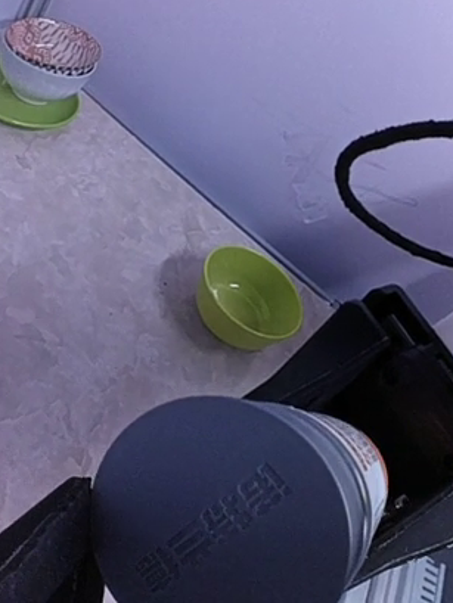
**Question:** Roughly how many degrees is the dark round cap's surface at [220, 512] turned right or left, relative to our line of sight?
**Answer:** 22 degrees left

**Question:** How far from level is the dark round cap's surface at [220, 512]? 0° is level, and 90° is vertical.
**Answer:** 57 degrees

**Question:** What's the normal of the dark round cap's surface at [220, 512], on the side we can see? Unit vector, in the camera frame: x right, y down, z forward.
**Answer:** (-0.36, -0.25, -0.90)

